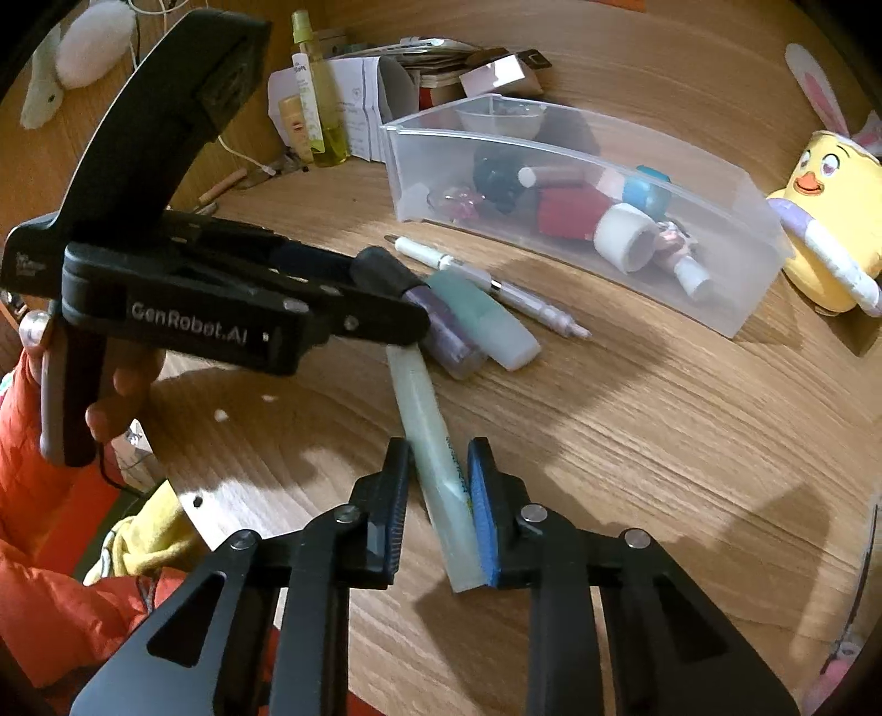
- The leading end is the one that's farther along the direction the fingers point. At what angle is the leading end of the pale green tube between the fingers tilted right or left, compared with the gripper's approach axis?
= Left by 19 degrees
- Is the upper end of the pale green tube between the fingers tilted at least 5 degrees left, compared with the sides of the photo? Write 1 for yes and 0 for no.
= 1
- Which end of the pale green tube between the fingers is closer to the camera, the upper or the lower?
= Lower
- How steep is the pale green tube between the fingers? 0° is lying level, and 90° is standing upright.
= 0 degrees
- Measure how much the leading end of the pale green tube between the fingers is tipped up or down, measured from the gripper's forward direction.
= Up by 37 degrees
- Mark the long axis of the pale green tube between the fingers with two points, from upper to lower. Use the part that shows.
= <399, 343> and <474, 587>
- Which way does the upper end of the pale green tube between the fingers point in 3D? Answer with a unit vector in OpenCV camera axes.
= [-0.28, -0.75, 0.60]
